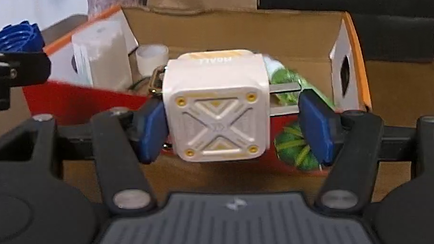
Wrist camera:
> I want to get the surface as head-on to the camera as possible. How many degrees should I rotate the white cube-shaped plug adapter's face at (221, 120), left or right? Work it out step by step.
Normal (right, down, forward): [0.04, 0.56, -0.83]
Result: Turn it left by 4 degrees
